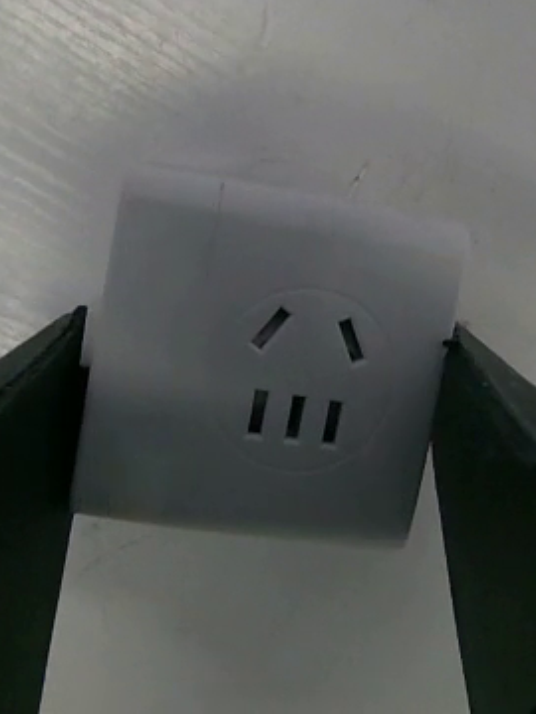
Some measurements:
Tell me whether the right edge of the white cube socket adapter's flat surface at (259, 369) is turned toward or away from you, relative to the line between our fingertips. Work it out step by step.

Normal (right, down, forward): [0.09, 0.19, -0.98]
Line between the fingertips: [1.00, 0.01, -0.04]
Result: away from me

